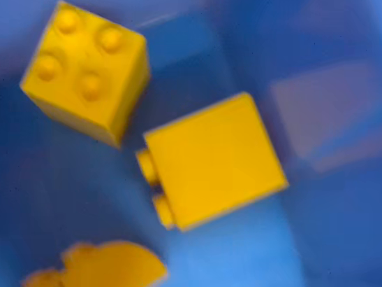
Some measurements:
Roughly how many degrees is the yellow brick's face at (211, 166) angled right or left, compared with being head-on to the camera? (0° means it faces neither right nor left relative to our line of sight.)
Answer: right by 5 degrees
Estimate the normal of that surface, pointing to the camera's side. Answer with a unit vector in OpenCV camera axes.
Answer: x=0.04, y=-0.15, z=-0.99
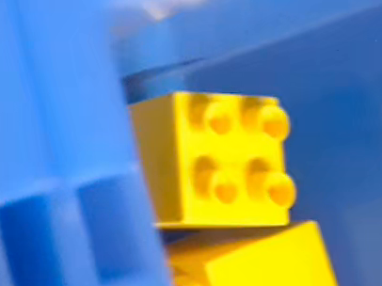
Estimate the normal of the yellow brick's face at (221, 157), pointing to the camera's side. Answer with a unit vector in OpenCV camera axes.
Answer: x=0.66, y=-0.13, z=-0.74
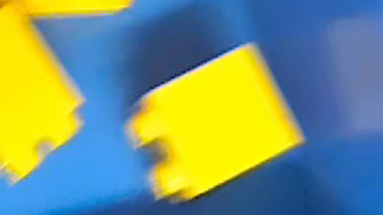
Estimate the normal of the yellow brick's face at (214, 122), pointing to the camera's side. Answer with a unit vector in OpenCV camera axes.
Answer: x=0.20, y=-0.13, z=-0.97
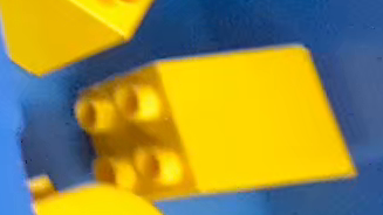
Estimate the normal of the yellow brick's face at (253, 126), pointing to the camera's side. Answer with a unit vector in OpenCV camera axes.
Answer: x=0.59, y=-0.20, z=-0.78
